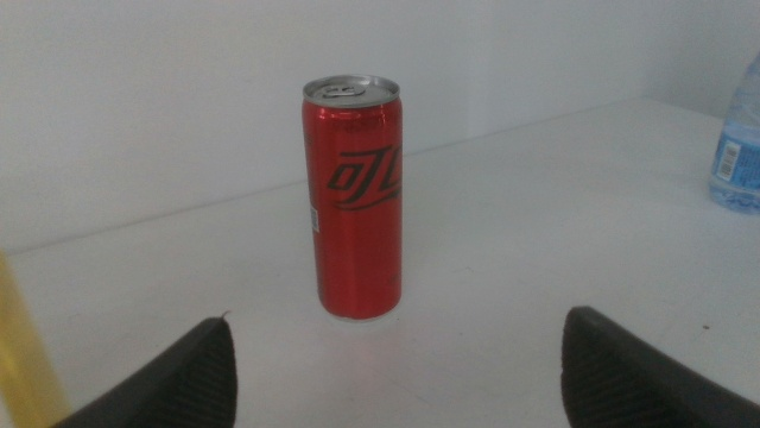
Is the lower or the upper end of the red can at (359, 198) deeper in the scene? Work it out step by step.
Ends: upper (355, 75); lower (362, 319)
Axis, lower to upper (right, down, forward): x=0.00, y=-0.83, z=-0.55
Result: Lower
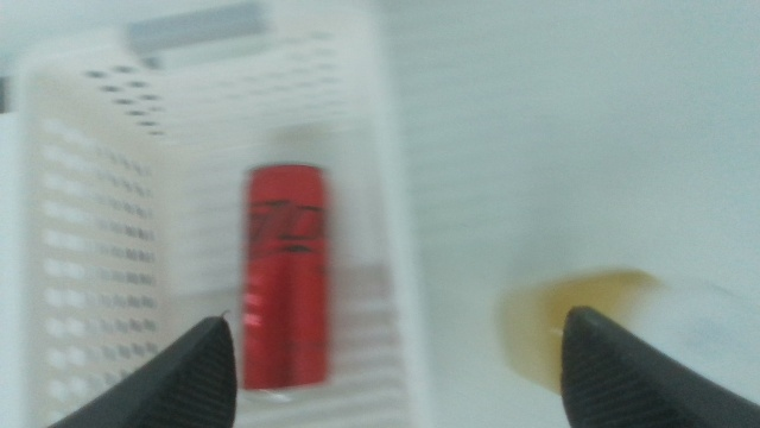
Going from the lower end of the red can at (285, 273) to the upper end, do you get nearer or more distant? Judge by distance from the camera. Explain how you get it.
Ends: upper (285, 165); lower (285, 387)
Axis, lower to upper (right, down, forward): x=-0.05, y=-0.95, z=0.29
Result: More distant
